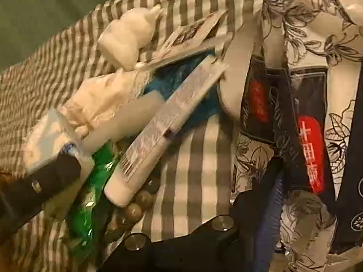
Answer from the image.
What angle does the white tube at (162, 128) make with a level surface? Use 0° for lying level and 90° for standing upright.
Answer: 0 deg.
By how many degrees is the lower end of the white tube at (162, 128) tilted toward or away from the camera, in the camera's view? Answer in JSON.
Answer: {"direction": "away", "degrees": 5}
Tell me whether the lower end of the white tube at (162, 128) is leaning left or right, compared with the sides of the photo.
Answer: Left.
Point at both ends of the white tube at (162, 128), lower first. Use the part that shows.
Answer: (112, 202) and (218, 57)
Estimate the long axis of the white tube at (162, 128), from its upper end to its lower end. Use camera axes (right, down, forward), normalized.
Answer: x=-0.62, y=0.78, z=0.06
